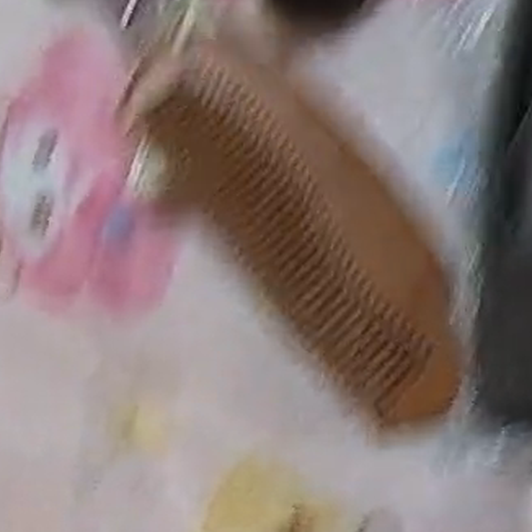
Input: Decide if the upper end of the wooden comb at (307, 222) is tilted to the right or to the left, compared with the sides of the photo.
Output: left
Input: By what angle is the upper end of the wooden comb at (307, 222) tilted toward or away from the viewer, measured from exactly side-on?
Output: 14 degrees away
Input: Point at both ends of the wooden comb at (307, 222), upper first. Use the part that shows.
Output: (183, 25) and (452, 405)
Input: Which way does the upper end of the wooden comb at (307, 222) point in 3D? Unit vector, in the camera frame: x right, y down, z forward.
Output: (-0.60, -0.77, 0.23)
